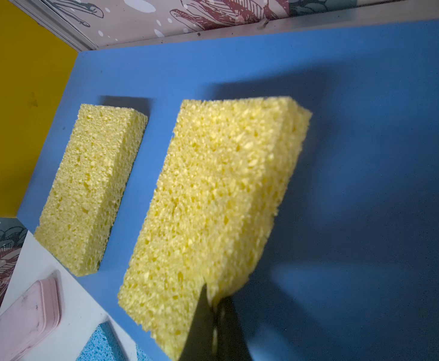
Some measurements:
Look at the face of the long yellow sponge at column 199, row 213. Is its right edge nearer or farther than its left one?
Nearer
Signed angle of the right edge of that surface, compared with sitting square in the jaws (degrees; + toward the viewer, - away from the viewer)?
35
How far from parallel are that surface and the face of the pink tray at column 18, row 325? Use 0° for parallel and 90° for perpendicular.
9°
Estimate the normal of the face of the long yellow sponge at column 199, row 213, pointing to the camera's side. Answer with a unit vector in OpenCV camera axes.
[-0.55, -0.21, -0.81]
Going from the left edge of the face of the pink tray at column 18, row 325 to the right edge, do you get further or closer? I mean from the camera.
Closer
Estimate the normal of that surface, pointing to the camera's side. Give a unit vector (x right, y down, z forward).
[-0.42, -0.20, -0.88]
